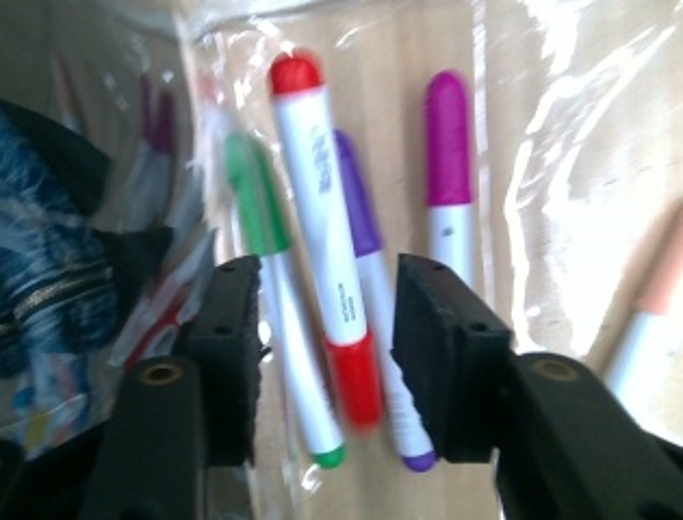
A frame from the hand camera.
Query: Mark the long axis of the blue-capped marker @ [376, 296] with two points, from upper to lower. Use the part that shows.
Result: [343, 131] and [411, 473]
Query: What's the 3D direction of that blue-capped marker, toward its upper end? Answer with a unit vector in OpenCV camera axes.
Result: x=-0.20, y=-0.97, z=-0.13
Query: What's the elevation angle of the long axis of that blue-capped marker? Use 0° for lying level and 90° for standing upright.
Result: 0 degrees
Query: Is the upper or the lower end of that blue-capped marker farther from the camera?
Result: the lower end
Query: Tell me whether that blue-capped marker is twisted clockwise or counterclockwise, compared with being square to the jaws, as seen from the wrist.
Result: counterclockwise
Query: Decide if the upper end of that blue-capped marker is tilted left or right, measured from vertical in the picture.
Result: left
